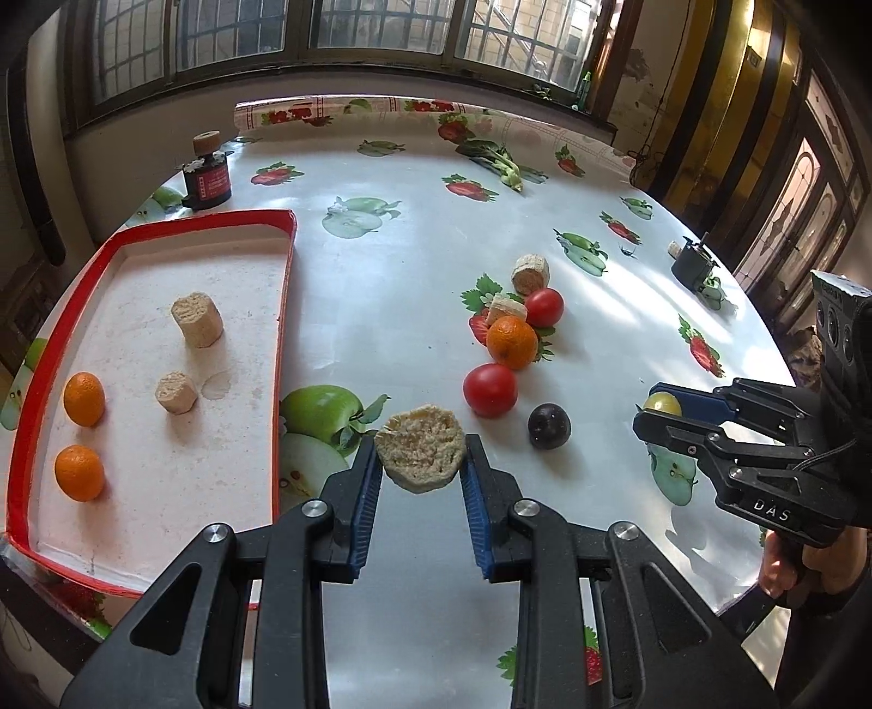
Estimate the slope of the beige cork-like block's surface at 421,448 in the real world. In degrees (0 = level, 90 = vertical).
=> 16°.
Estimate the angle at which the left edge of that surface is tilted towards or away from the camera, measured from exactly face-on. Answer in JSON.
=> {"direction": "towards", "degrees": 3}
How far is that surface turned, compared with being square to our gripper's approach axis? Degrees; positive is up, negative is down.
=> 38
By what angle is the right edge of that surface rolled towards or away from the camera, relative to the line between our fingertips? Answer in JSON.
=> {"direction": "away", "degrees": 2}
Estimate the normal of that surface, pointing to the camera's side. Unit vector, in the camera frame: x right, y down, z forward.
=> (0.09, -0.40, -0.91)
